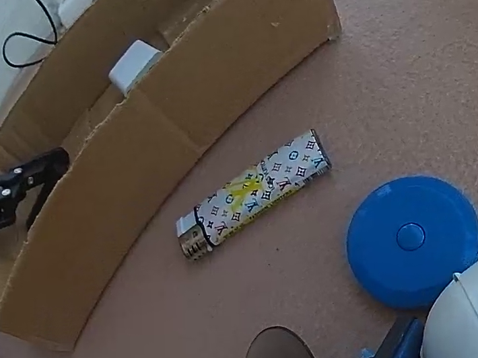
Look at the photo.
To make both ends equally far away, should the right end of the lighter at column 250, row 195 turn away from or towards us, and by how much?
Turn it 16° away from us.
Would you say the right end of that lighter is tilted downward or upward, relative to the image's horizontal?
Upward.
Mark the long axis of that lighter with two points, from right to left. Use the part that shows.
column 322, row 145 and column 181, row 249
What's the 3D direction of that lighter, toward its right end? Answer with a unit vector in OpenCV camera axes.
x=0.80, y=-0.54, z=-0.26
